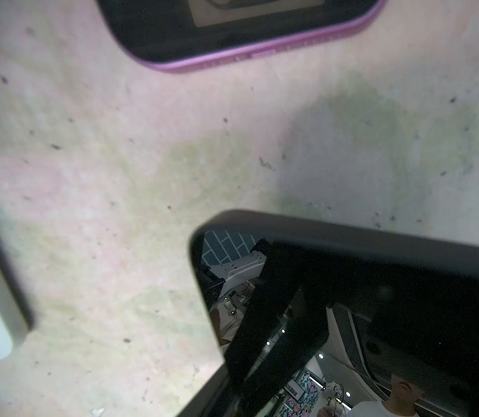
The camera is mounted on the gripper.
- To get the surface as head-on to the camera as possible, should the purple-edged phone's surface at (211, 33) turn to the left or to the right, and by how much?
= turn it to the right by 25°
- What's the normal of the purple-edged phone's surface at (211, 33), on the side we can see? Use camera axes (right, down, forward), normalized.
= x=-0.36, y=0.30, z=-0.88
